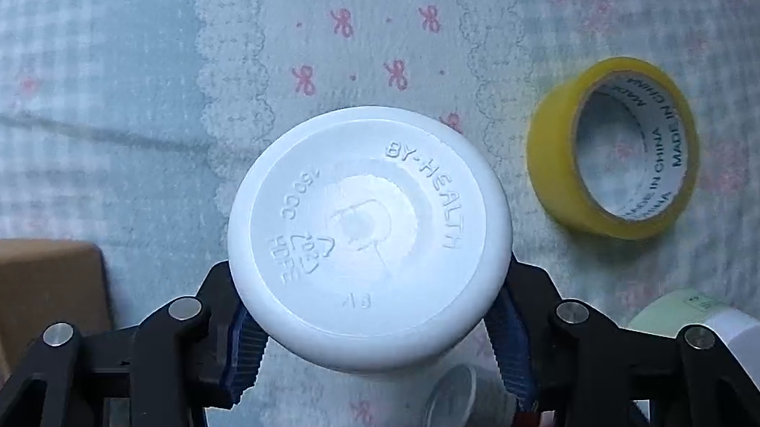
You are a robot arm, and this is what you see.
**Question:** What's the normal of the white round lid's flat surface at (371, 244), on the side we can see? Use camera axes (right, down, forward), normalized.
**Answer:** x=-0.03, y=-0.31, z=-0.95

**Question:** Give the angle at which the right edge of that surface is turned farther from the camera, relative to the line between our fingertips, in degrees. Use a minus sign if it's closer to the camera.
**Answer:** -3

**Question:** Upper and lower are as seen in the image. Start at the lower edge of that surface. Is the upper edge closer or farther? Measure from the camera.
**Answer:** farther

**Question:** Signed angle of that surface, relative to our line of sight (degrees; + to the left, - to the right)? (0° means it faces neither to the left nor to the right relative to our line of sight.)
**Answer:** 3

